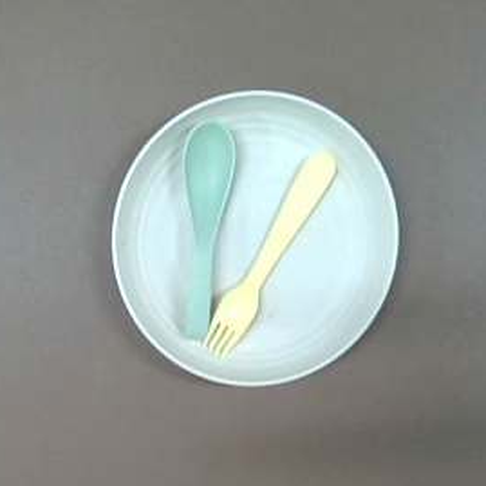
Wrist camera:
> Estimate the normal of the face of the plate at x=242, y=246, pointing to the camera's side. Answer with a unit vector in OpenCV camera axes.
(0.06, -0.06, -1.00)
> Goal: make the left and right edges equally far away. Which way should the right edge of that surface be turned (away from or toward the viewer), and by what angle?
Turn it toward the viewer by 4 degrees.
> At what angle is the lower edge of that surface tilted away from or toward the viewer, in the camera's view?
Toward by 3 degrees.
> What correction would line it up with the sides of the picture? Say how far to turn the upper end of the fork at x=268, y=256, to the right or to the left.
Turn it left by 30 degrees.
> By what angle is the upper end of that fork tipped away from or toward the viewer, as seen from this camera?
Away by 6 degrees.
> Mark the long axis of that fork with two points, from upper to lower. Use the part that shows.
x=329, y=152 and x=212, y=352
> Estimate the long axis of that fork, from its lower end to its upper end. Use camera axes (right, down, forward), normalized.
(0.51, -0.86, 0.09)
